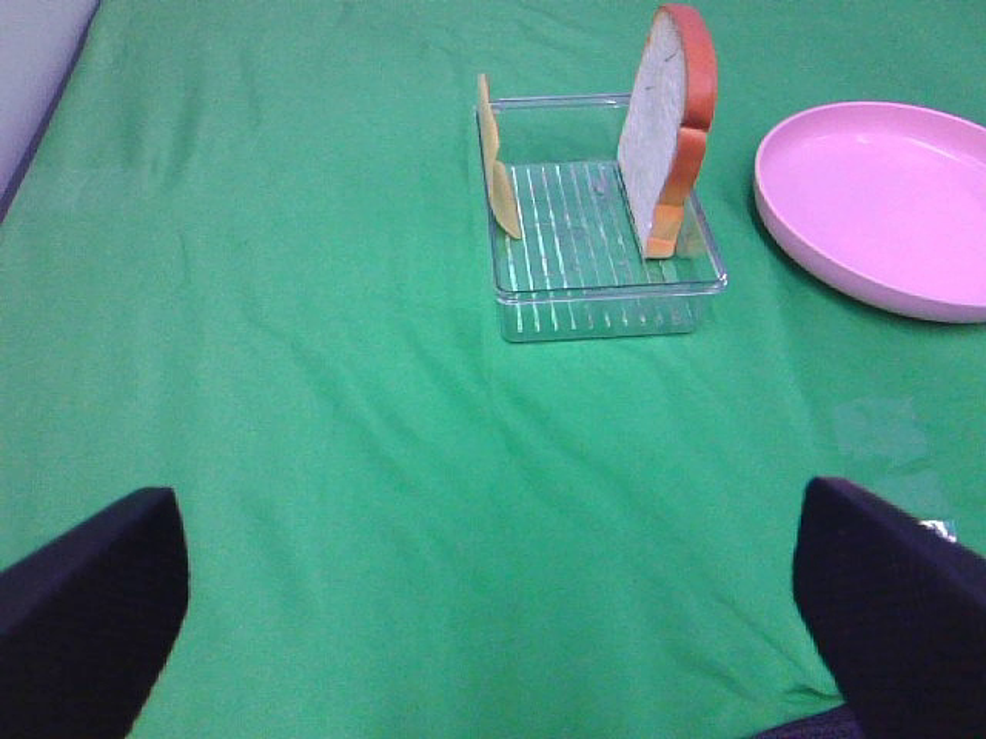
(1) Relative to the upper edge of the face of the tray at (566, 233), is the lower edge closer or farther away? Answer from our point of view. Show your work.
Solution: Normal (right, down, forward): (0.02, -0.60, -0.80)
Result: Closer.
